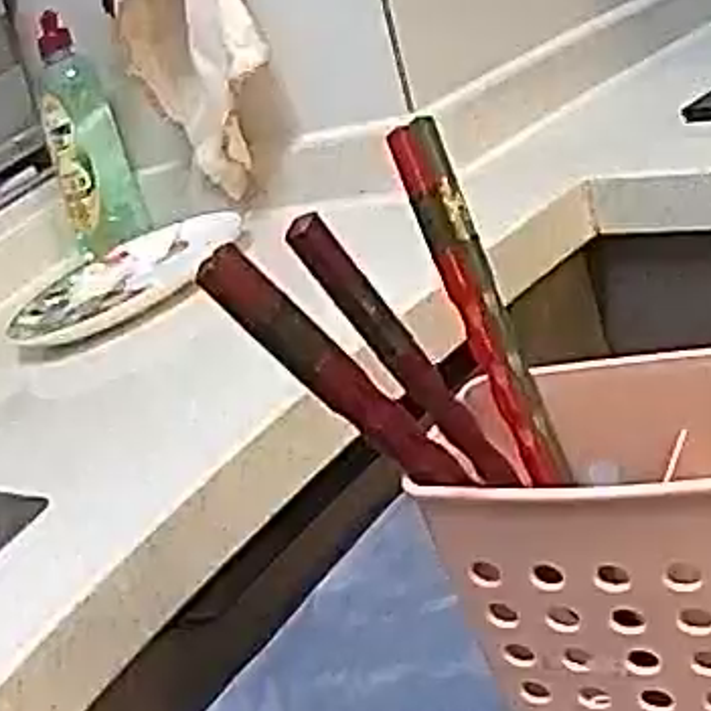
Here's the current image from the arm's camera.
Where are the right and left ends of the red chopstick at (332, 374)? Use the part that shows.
(459, 490) and (208, 256)
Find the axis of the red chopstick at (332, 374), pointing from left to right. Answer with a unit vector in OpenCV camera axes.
[0.70, 0.64, 0.31]
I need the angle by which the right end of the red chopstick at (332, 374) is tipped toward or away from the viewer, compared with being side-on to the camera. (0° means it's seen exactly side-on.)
18 degrees away from the viewer
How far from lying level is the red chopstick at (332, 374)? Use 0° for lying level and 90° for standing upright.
65 degrees
